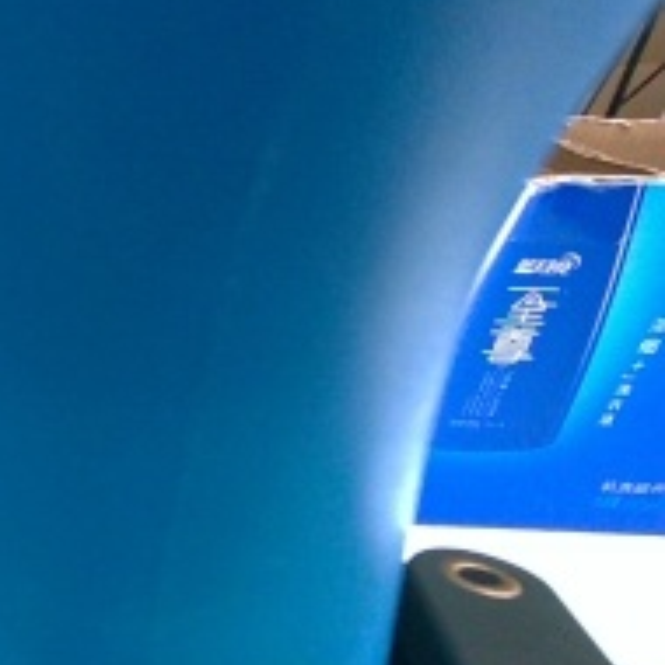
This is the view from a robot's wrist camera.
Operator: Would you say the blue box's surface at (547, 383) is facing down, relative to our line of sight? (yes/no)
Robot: yes
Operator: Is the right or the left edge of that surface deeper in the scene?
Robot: right
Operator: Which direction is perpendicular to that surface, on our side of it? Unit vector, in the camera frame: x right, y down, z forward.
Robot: (0.31, 0.48, -0.82)
